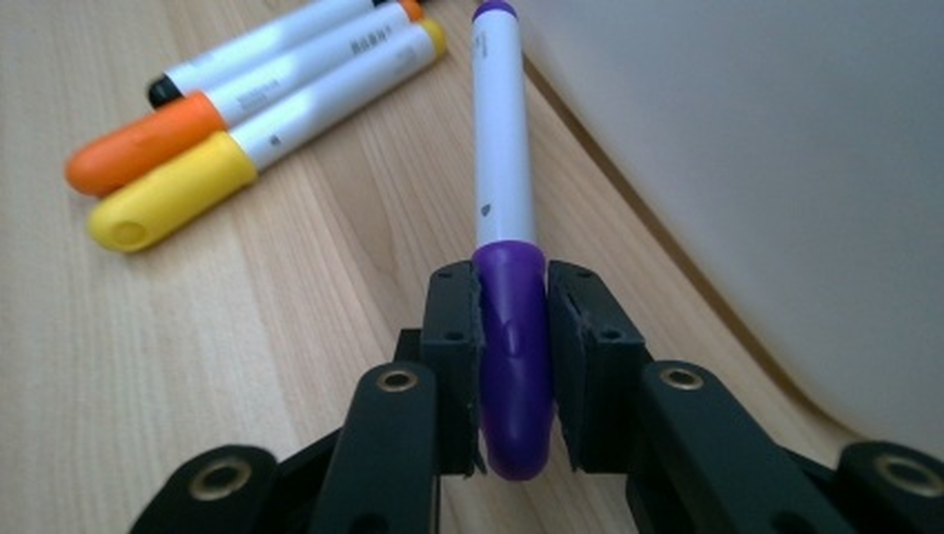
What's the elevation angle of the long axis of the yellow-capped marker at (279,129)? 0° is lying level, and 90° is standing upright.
1°
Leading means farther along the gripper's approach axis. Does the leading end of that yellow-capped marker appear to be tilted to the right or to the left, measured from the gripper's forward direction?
right
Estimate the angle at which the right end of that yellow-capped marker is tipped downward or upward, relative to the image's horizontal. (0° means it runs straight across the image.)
31° up
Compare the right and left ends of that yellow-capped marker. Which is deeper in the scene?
right
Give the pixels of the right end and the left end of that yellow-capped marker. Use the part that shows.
(442,32) and (96,240)
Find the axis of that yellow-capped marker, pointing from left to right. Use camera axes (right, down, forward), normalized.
(0.69, -0.61, 0.38)
